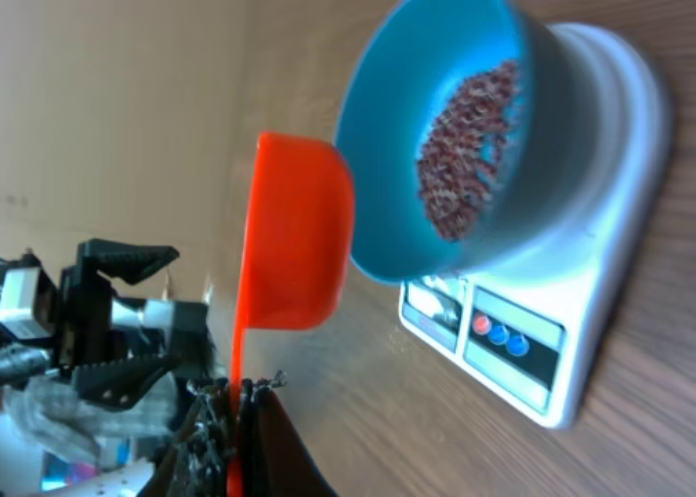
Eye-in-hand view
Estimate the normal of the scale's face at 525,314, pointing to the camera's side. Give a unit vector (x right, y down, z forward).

(-0.88, 0.01, -0.47)

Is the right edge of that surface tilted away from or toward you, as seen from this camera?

Toward me.

